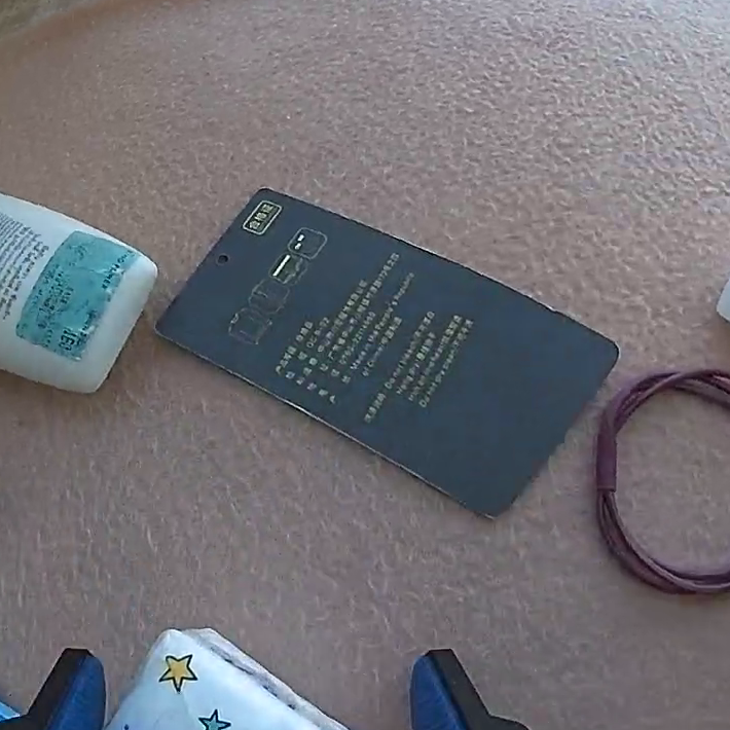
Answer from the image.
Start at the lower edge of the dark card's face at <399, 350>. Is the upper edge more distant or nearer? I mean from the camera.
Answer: More distant
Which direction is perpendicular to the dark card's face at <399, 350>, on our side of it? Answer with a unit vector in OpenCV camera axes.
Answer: (-0.10, -0.38, -0.92)
